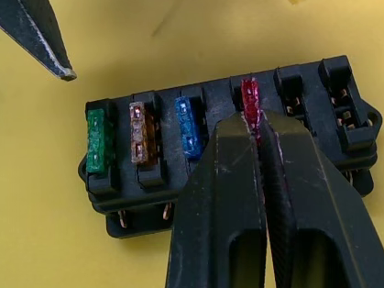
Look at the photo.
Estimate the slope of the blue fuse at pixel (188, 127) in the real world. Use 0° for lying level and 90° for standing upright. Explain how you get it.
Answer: Ends: lower (196, 158); upper (180, 96)
Axis, upper to lower (right, down, forward): (0.23, 0.91, -0.34)
Up: (-0.18, -0.30, -0.94)
Result: 0°
